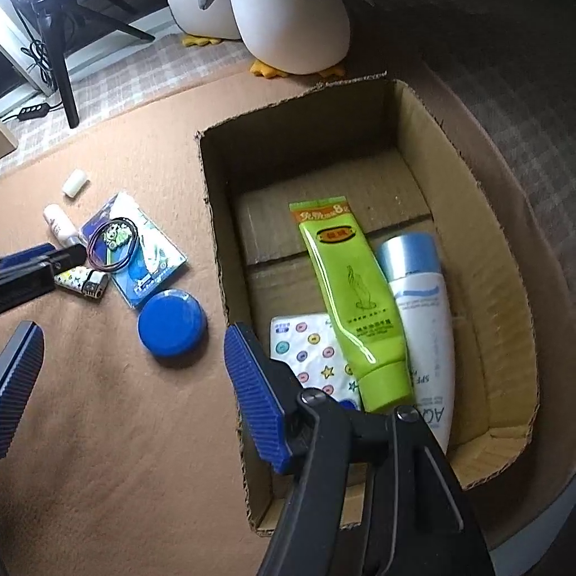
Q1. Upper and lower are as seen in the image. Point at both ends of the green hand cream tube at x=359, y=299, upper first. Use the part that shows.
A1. x=313, y=192 and x=390, y=410

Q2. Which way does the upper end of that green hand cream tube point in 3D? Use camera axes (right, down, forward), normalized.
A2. [-0.21, -0.78, 0.59]

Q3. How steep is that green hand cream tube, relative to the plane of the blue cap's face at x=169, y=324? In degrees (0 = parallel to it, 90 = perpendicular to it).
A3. 17°.

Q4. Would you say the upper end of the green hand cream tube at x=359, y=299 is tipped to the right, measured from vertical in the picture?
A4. Nope.

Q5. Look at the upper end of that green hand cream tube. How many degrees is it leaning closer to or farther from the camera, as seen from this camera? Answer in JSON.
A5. {"direction": "farther", "degrees": 34}

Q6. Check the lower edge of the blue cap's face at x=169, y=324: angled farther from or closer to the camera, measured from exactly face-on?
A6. Closer.

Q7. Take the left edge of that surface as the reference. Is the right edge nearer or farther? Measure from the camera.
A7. Nearer.

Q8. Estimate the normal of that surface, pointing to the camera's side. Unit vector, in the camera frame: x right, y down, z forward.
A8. [-0.09, -0.32, -0.94]

